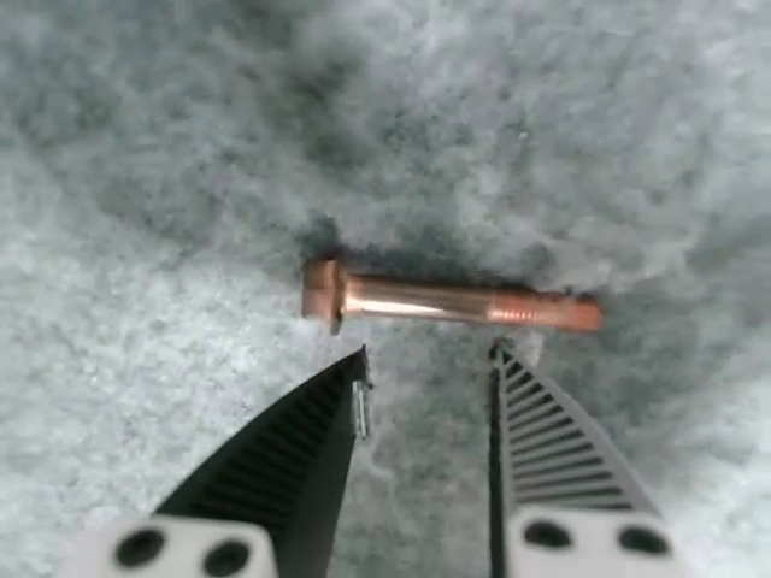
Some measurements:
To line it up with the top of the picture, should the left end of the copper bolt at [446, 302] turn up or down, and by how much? turn it down by 4 degrees
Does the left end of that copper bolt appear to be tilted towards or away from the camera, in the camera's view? towards the camera
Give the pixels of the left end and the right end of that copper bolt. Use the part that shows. [301, 291] and [602, 314]
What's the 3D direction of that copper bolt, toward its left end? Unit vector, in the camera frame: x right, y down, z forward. (-0.98, -0.08, -0.17)
